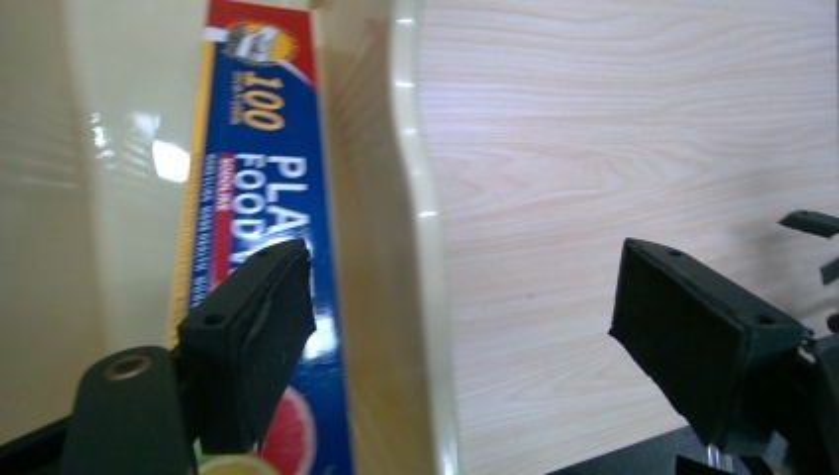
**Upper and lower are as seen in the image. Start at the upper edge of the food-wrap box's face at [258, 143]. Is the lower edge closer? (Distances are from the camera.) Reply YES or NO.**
YES

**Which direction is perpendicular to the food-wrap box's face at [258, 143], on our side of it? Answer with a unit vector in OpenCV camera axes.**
x=0.24, y=-0.51, z=-0.83

